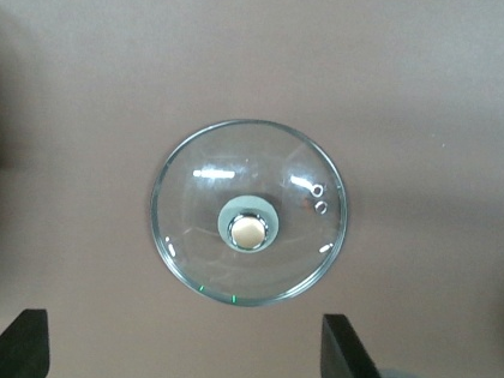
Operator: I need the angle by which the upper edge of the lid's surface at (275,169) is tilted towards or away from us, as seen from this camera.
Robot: towards by 13°
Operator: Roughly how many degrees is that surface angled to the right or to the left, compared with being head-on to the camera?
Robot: right by 3°
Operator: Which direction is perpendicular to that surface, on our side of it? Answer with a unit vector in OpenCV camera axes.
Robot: [0.01, 0.26, -0.96]
